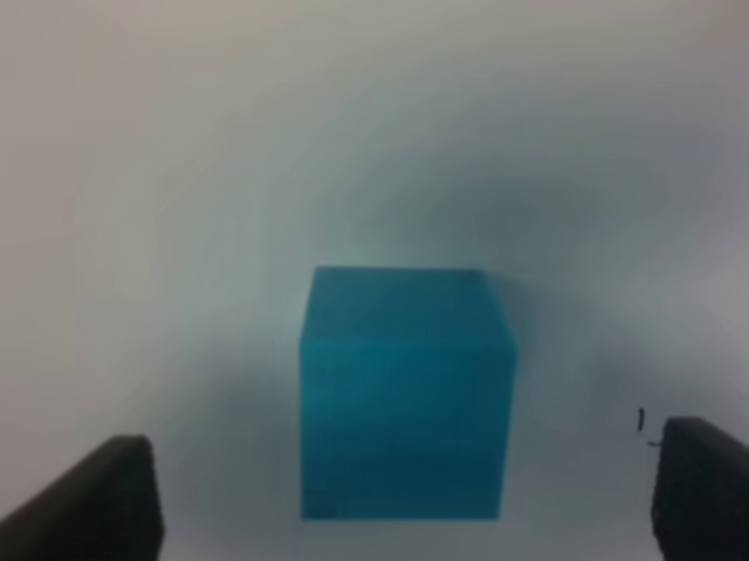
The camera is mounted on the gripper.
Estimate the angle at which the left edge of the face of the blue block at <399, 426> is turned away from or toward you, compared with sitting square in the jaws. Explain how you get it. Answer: Normal (right, down, forward): (0.05, 0.30, -0.95)
Line between the fingertips: (1.00, 0.01, 0.03)
Result: 1 degree toward me
